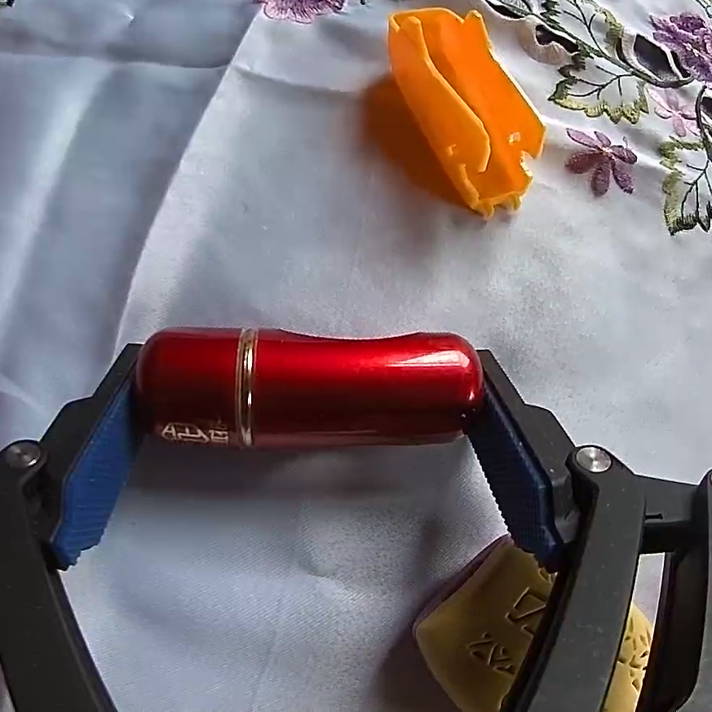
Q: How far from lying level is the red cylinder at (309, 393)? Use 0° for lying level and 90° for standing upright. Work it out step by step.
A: Ends: left (135, 386); right (483, 385)
Axis, right to left (right, down, forward): (-0.99, 0.01, -0.11)
Up: (0.12, -0.24, -0.96)
Result: 1°
